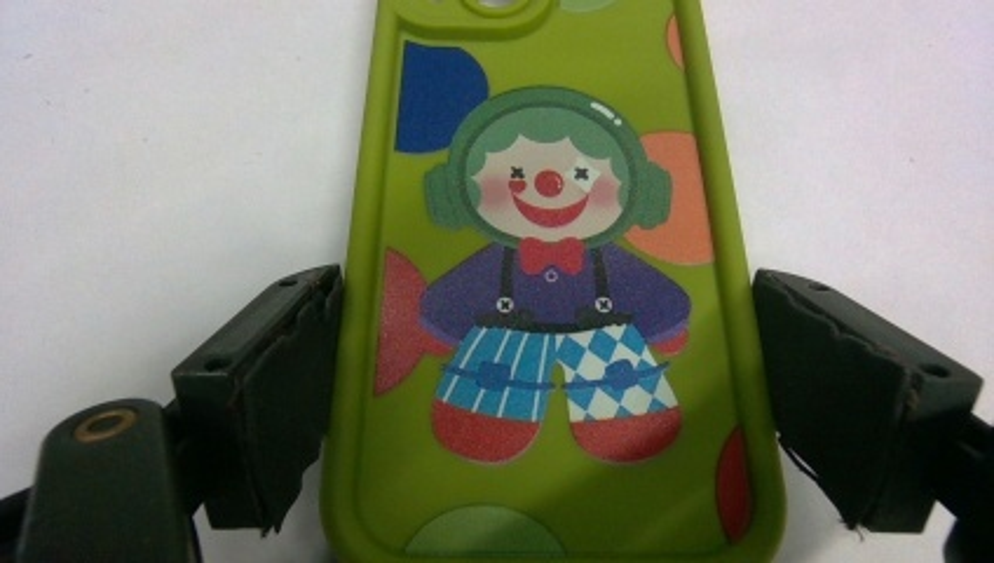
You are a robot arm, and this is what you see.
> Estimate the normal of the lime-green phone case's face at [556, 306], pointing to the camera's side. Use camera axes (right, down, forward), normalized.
(0.01, -0.33, -0.94)
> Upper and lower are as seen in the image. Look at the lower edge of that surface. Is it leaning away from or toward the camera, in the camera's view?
toward the camera
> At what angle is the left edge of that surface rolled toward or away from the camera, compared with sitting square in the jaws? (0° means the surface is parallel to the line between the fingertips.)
toward the camera by 1°
